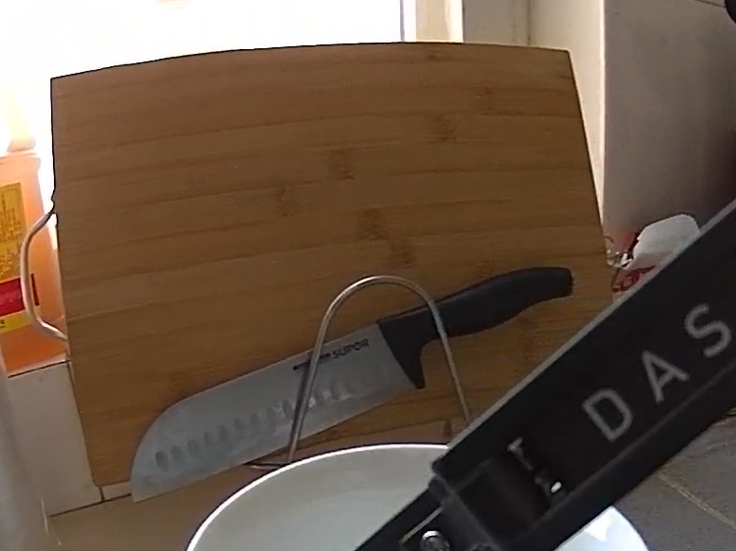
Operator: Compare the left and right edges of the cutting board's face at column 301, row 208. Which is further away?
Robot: The right edge.
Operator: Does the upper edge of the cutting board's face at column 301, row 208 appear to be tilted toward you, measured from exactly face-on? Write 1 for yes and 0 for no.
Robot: 0
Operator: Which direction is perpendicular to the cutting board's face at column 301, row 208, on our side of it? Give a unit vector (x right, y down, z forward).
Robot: [0.25, -0.15, -0.96]
